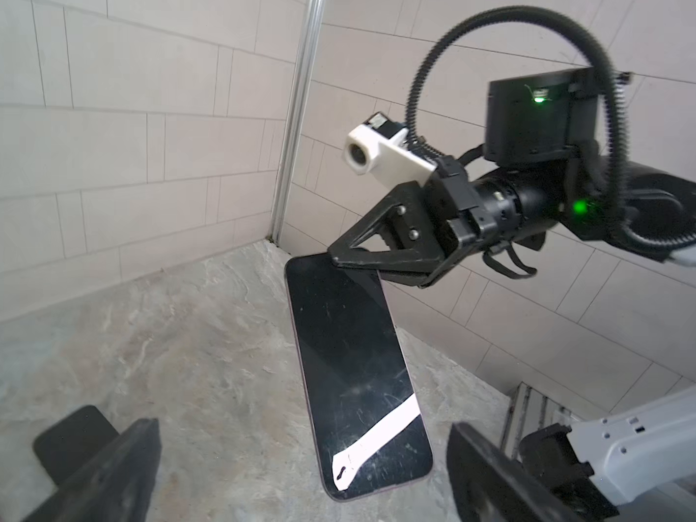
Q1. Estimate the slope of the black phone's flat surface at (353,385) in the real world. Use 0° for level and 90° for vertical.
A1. 34 degrees

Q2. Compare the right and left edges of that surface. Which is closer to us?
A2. left

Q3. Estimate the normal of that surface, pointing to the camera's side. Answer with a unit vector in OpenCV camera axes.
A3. [0.22, -0.44, -0.87]

